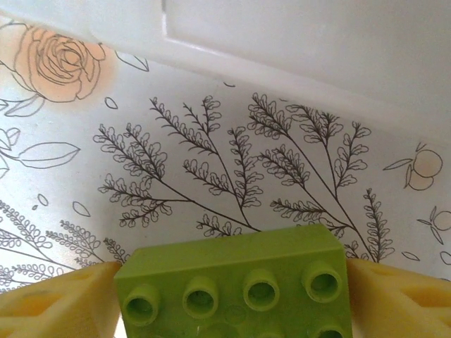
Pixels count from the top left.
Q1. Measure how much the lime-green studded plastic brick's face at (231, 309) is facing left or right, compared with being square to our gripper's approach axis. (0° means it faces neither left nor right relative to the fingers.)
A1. left by 2 degrees

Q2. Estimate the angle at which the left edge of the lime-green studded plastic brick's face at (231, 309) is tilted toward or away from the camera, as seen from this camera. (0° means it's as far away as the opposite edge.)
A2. away by 1 degree

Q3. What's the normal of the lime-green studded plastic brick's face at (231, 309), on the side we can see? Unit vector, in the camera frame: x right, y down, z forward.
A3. x=-0.04, y=0.05, z=-1.00

